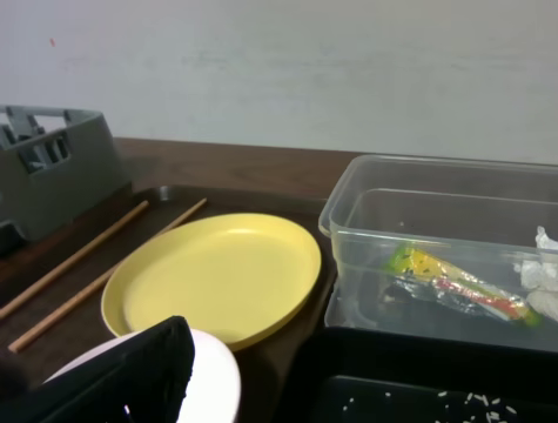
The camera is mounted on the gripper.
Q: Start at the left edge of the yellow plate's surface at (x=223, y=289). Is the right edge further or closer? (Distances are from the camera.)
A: closer
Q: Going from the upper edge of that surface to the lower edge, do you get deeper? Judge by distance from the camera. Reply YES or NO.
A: NO
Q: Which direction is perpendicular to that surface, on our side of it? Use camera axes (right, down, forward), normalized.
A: (-0.15, -0.84, -0.52)
